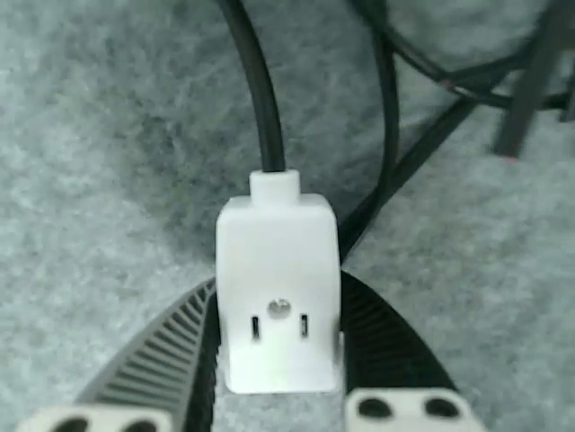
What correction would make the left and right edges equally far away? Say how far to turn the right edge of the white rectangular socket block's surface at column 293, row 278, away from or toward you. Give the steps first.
Normal (right, down, forward): [-0.02, 0.19, -0.98]
Result: 0°.
